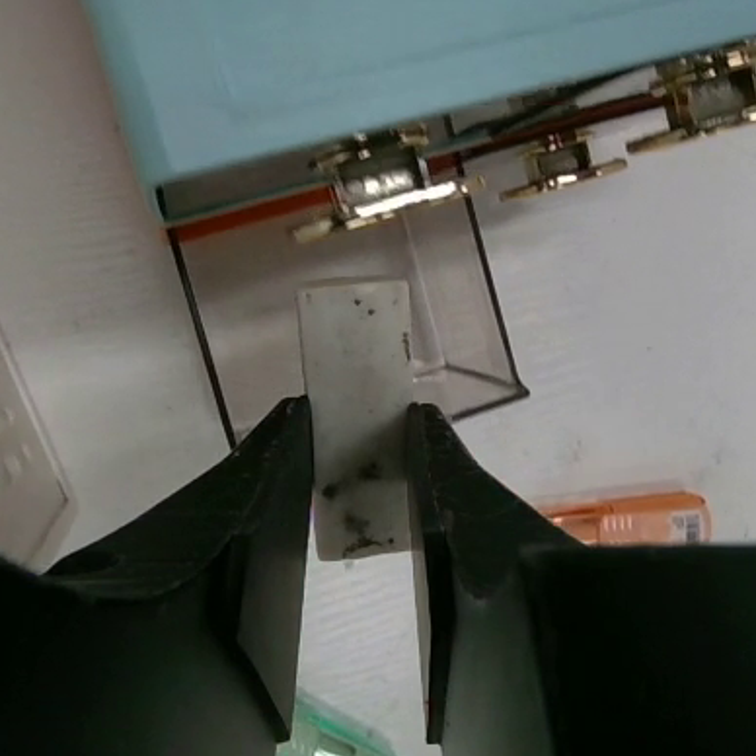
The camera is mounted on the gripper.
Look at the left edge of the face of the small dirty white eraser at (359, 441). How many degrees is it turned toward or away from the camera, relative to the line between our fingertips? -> 3 deg toward the camera
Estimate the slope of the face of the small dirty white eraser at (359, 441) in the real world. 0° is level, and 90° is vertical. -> 13 deg
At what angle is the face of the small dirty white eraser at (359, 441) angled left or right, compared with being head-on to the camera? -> 1 deg right
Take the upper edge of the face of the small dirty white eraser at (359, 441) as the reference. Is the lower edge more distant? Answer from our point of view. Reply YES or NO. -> YES
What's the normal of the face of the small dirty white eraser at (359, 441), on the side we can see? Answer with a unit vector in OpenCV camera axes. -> [0.04, 0.20, -0.98]
